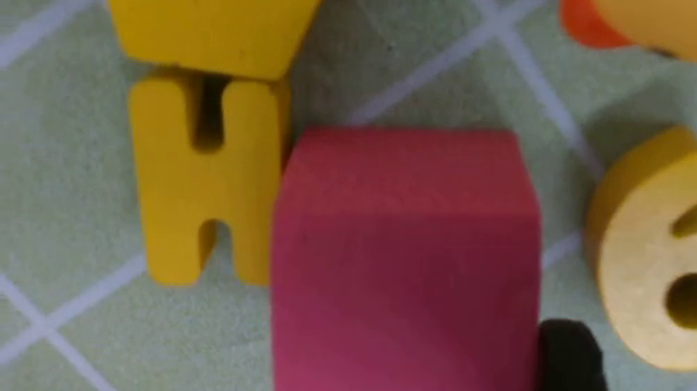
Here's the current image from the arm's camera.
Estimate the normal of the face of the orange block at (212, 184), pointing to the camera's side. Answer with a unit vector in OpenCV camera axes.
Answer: [-0.13, 0.36, -0.92]
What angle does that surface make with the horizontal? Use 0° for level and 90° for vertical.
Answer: 3 degrees
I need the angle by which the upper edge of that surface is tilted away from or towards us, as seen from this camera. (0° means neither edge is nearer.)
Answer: Towards by 21 degrees
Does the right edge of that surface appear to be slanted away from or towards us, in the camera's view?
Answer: Towards
